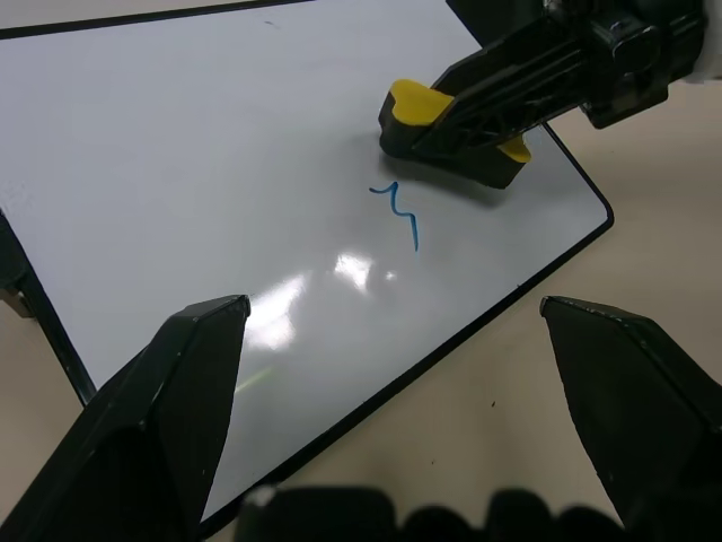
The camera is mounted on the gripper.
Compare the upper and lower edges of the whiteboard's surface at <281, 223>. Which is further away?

Upper

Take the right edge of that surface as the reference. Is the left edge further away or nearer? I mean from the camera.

Nearer

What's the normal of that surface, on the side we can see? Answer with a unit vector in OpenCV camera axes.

[0.34, -0.41, -0.85]

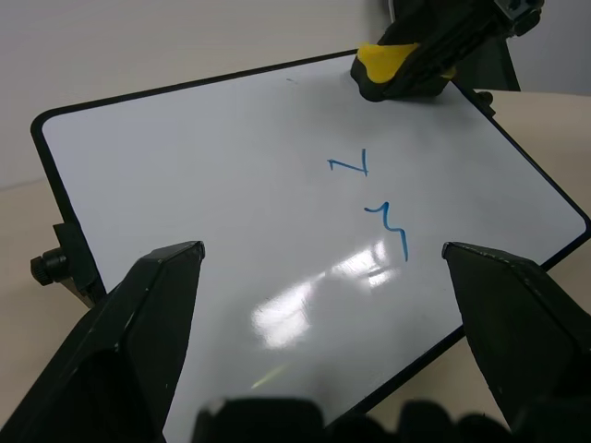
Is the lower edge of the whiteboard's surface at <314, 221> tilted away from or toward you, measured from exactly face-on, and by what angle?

Toward by 31 degrees

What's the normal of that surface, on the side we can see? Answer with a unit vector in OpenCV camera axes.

[0.22, -0.50, -0.84]

